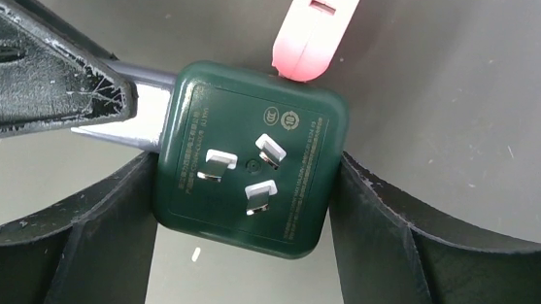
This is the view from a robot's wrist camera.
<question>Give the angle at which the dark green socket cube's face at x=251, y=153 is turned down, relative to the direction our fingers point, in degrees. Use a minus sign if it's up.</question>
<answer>-45</answer>
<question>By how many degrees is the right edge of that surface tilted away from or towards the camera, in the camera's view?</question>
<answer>3 degrees towards the camera</answer>
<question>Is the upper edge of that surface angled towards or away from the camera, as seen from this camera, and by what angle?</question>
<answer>12 degrees towards the camera</answer>
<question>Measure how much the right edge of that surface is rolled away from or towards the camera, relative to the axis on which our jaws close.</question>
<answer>3 degrees towards the camera</answer>
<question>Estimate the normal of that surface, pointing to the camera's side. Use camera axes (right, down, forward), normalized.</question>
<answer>[0.00, 0.20, -0.98]</answer>
